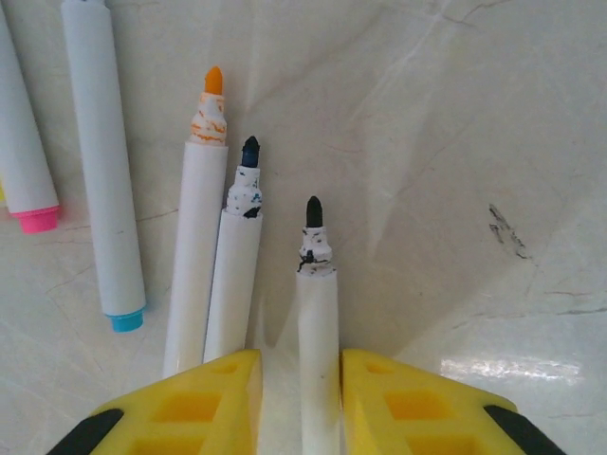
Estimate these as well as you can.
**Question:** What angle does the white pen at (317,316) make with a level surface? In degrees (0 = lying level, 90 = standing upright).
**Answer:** 4 degrees

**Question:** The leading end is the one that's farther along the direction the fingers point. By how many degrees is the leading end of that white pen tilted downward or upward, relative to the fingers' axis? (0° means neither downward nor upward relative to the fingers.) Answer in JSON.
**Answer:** {"direction": "up", "degrees": 75}

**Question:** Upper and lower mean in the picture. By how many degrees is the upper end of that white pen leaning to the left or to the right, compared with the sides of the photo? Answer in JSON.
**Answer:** {"direction": "left", "degrees": 1}

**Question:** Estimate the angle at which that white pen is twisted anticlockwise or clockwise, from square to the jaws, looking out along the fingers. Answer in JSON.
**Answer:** {"direction": "anticlockwise", "degrees": 1}

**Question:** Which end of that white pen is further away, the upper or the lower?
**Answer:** The lower end

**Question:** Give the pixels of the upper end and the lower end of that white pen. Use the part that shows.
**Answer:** (315,196) and (319,454)

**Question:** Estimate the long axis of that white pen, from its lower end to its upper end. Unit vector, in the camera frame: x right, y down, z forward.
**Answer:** (-0.02, -0.98, -0.18)

